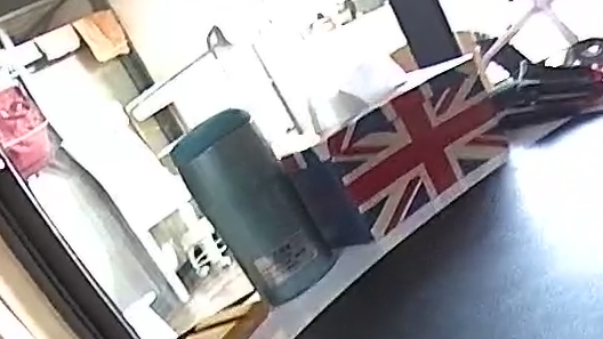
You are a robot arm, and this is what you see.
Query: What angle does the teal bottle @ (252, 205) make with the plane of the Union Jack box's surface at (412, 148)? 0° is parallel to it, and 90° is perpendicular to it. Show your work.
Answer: Ends: upper (198, 123); lower (307, 288)
Axis, lower to upper (right, down, forward): x=-0.53, y=-0.84, z=-0.10
Other normal: x=0.46, y=-0.13, z=-0.88
Result: 3 deg
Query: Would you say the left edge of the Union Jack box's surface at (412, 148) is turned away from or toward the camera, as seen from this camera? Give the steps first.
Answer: Normal (right, down, forward): x=0.46, y=-0.13, z=-0.88
Result: toward
